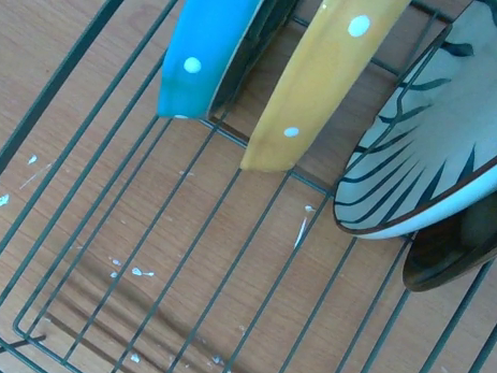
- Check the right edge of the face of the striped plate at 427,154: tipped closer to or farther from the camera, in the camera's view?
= closer to the camera
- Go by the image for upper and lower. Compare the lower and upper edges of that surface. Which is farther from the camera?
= the upper edge
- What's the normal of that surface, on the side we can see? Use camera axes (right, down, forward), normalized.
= x=-0.80, y=-0.59, z=-0.10
